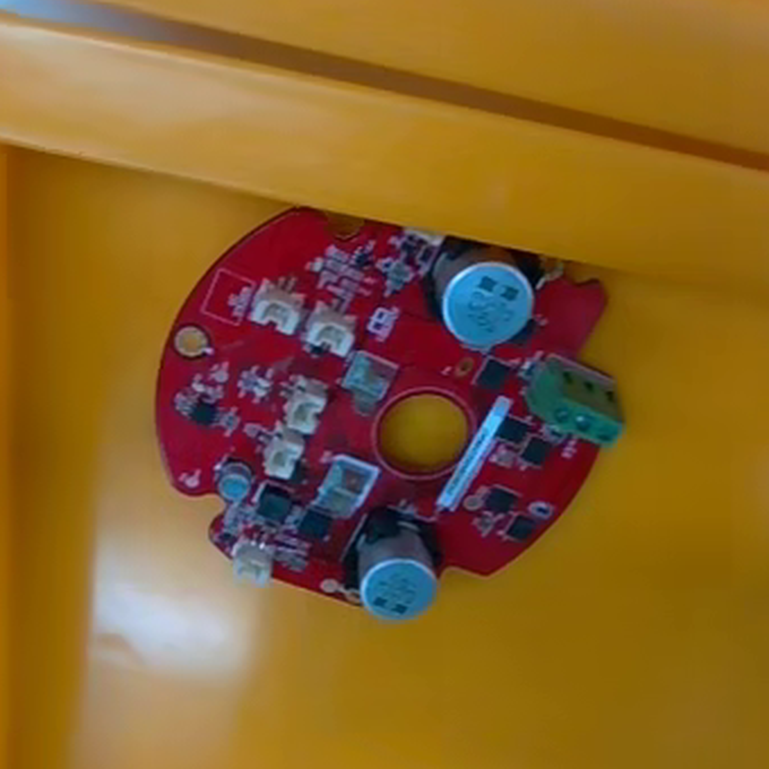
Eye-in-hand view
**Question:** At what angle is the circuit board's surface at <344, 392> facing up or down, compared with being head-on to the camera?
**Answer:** down by 26 degrees

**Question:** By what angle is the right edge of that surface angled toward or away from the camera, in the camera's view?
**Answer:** away by 2 degrees

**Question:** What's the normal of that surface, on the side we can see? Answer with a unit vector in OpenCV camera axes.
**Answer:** [0.07, 0.43, -0.90]

